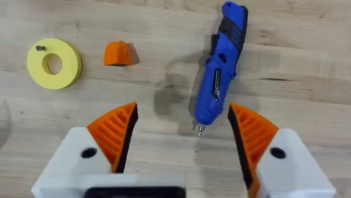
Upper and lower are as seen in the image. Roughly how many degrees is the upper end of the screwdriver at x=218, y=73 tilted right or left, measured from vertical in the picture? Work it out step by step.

Ends: upper x=240, y=4; lower x=198, y=135
Result: right by 18 degrees

